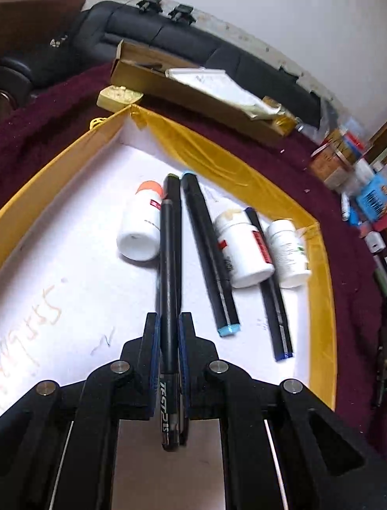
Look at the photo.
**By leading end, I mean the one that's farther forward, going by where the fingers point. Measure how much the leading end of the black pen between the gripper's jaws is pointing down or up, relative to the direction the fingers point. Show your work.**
Ends: upper column 167, row 198; lower column 172, row 450
Axis, lower to upper (right, down, forward): (-0.08, -0.81, 0.58)
Fingers: (-0.11, -0.25, 0.96)
Result: up by 39 degrees

